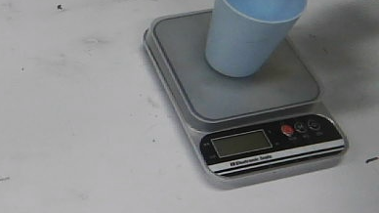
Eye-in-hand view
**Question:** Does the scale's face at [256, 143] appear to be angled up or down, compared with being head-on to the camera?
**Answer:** Up

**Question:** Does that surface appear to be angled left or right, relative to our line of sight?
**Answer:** Right

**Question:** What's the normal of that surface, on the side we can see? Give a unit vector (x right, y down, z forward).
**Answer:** x=0.30, y=-0.53, z=-0.79

